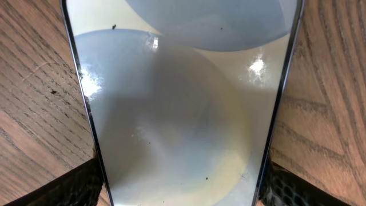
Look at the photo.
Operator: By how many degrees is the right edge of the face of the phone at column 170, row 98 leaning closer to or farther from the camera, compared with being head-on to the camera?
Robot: closer by 4°
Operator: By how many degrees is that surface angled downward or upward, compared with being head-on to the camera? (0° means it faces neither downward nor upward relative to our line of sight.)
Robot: down by 23°
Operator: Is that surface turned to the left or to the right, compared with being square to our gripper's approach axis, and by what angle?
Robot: 0°
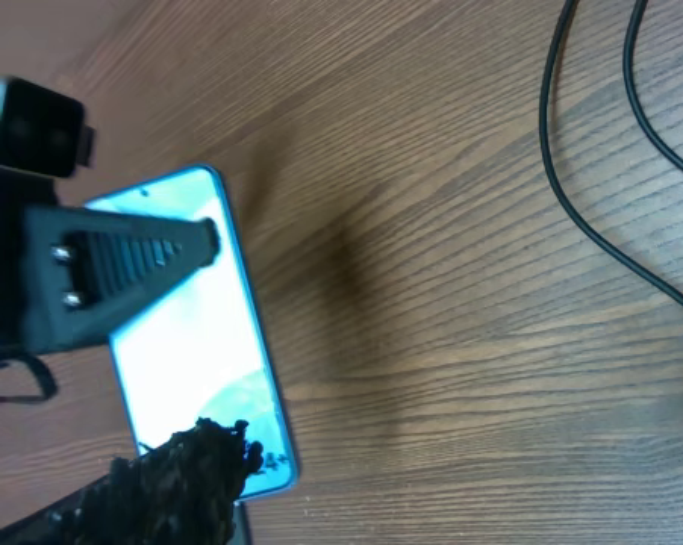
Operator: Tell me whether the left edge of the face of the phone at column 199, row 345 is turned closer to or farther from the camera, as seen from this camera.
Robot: farther
